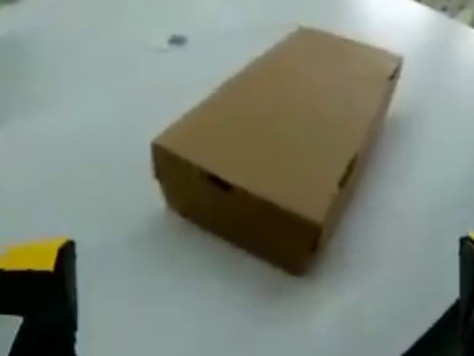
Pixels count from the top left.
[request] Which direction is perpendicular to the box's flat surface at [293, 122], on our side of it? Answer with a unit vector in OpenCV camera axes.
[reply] x=0.00, y=-0.66, z=-0.75
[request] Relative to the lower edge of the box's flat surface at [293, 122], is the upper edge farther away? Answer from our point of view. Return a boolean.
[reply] True
